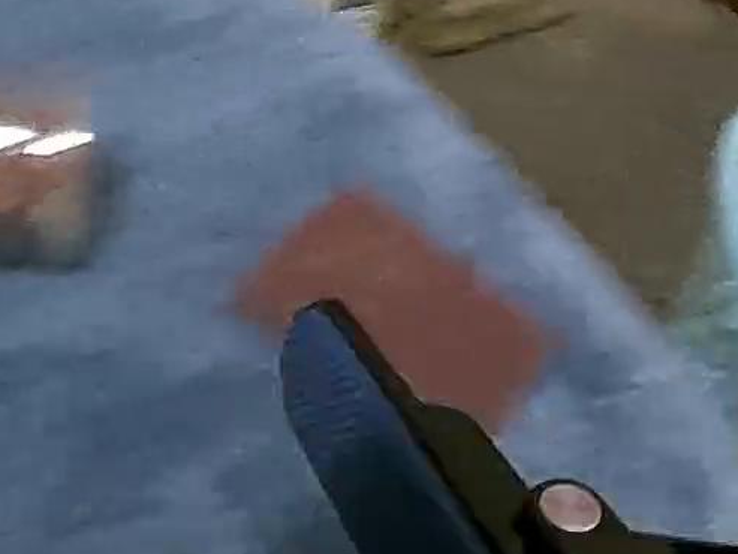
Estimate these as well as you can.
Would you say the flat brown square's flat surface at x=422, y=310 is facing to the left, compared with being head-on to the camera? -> nope
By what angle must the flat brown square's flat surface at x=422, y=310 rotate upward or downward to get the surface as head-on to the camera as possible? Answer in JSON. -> {"turn": "down", "degrees": 35}
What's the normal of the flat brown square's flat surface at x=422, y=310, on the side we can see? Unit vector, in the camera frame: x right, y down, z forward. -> (0.34, -0.56, -0.76)
